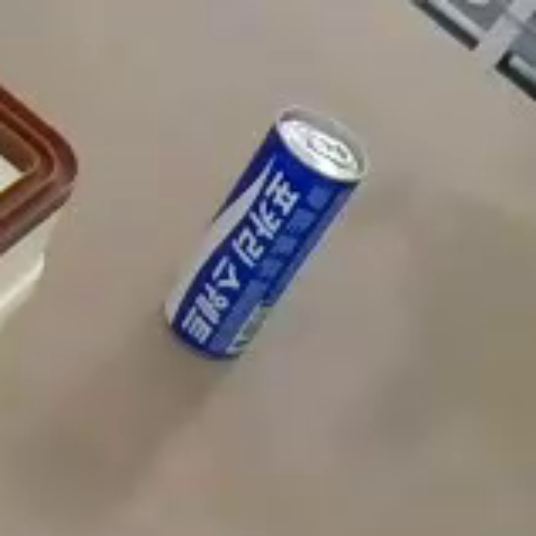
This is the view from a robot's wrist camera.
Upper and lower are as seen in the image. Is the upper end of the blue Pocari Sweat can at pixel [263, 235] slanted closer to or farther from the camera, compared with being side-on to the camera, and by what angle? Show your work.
Ends: upper [336, 124]; lower [193, 348]
Axis, lower to upper (right, down, forward): (0.47, -0.72, -0.51)
Result: closer by 30°
